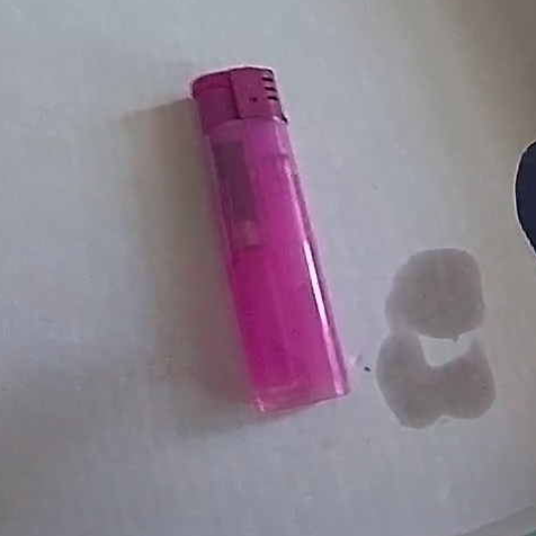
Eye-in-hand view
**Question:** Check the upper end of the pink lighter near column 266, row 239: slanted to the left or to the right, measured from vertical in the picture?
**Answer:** Left.

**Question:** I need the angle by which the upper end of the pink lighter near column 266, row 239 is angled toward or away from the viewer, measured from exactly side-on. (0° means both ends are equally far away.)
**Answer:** Away by 10°.

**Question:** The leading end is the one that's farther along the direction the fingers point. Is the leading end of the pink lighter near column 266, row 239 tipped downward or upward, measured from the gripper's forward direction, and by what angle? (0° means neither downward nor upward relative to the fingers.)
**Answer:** Up by 39°.

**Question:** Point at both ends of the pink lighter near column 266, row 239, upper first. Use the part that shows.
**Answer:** column 237, row 67 and column 296, row 410

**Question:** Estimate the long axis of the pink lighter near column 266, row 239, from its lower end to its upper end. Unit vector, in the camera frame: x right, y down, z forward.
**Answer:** [-0.17, -0.98, 0.13]

